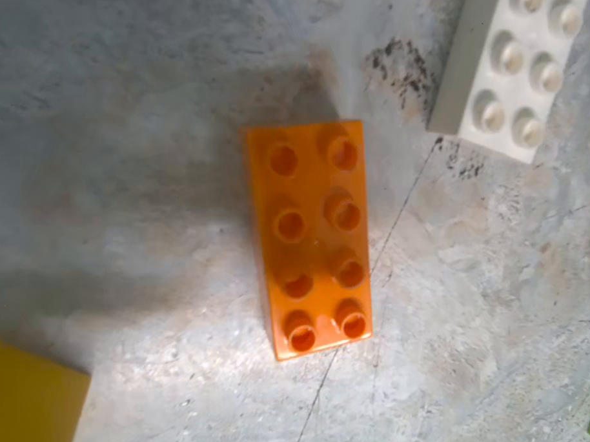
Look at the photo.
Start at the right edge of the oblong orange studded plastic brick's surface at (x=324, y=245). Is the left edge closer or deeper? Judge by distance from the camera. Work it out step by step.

Normal (right, down, forward): x=0.23, y=0.25, z=-0.94
Result: closer

